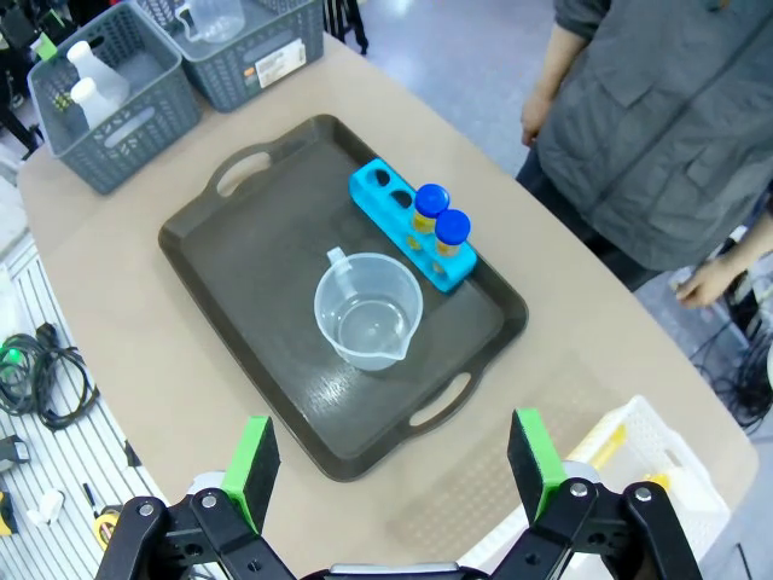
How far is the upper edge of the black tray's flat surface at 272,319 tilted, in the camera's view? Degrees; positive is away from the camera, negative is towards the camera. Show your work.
Normal (right, down, forward): (-0.01, -0.33, -0.94)
Result: 16
